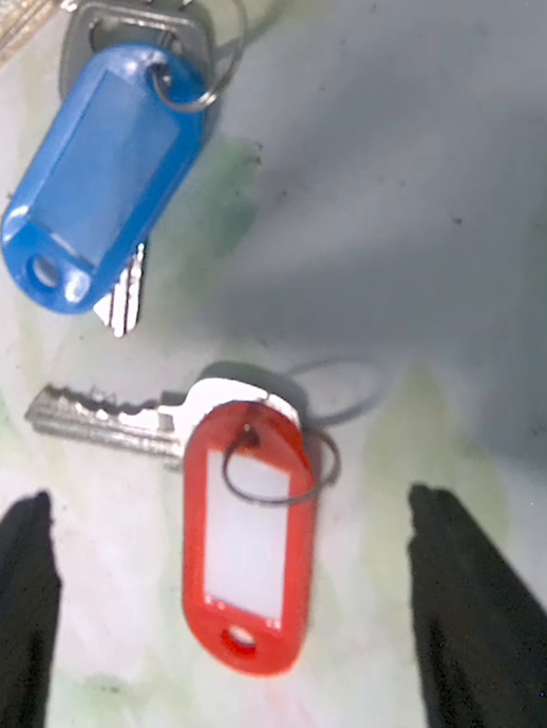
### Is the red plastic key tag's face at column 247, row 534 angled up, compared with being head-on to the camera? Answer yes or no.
no

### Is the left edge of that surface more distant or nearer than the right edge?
more distant

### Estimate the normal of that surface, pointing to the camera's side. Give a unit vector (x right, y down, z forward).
(-0.24, 0.49, -0.84)

